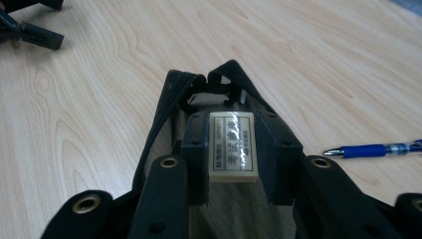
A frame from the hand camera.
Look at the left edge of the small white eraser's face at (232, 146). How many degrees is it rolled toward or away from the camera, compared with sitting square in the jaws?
Toward the camera by 1 degree

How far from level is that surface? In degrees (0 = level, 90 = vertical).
3 degrees

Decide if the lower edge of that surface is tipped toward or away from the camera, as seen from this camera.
Toward the camera

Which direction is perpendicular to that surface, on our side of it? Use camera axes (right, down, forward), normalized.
[0.02, -0.52, -0.85]

